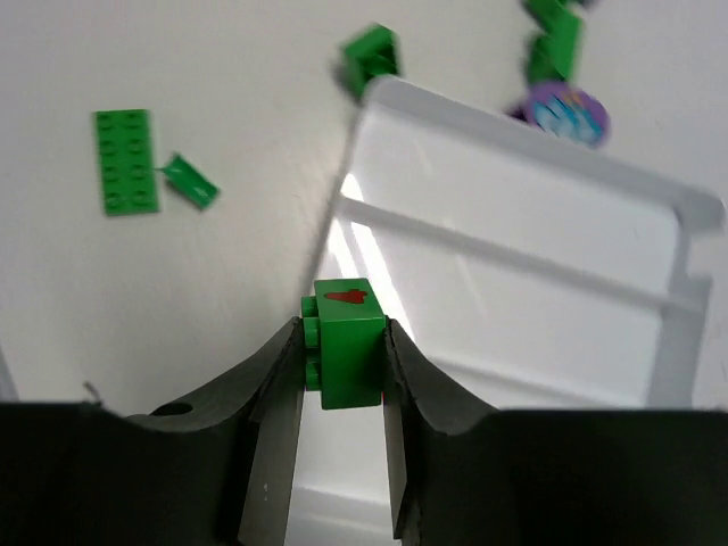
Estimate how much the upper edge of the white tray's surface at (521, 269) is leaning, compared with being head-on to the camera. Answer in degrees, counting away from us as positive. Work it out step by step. Normal (right, down, forward): (0.16, -0.07, -0.98)
Result: 5
